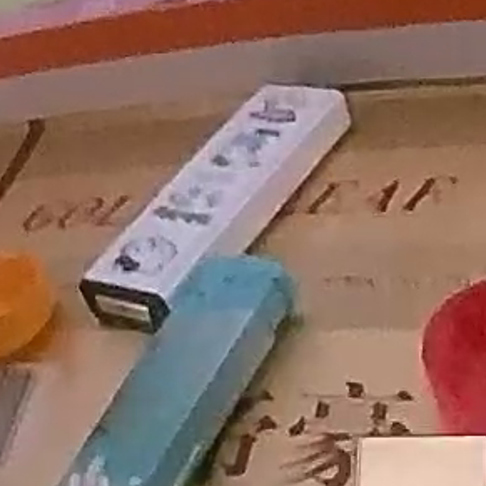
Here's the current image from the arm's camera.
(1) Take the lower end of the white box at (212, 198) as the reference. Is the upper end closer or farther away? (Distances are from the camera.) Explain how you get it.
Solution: Ends: upper (330, 82); lower (98, 318)
Axis, lower to upper (right, down, forward): (0.57, -0.62, 0.54)
Result: farther away
